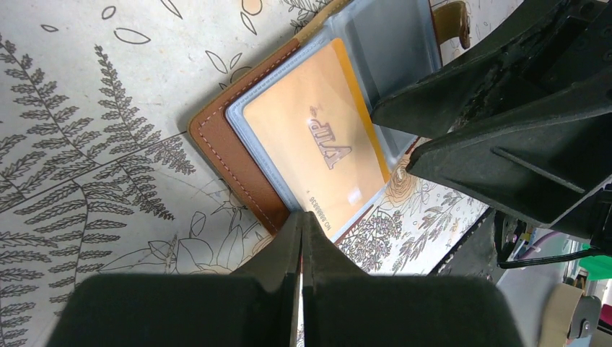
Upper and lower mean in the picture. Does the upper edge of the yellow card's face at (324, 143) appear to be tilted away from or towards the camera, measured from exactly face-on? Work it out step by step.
Normal (right, down, forward): [0.61, 0.19, -0.77]
Result: towards the camera
